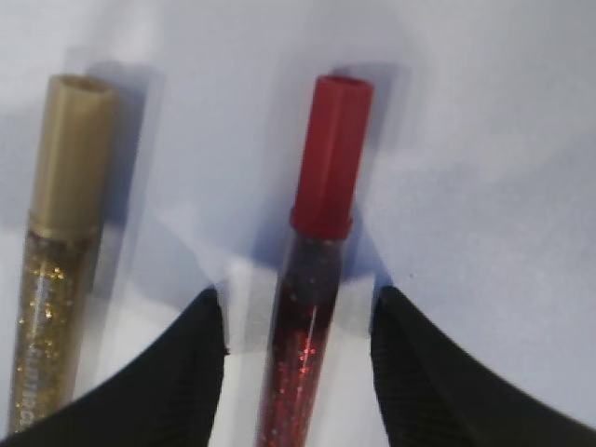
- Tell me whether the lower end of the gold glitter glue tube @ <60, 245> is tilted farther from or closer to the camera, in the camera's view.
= Farther
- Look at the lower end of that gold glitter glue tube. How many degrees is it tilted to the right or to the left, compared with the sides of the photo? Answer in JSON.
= {"direction": "left", "degrees": 8}
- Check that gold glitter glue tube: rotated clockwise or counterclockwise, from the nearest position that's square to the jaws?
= CW
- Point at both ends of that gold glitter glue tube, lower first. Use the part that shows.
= <35, 431> and <83, 76>
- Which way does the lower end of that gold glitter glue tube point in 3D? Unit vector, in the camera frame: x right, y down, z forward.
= [-0.31, 0.86, 0.41]
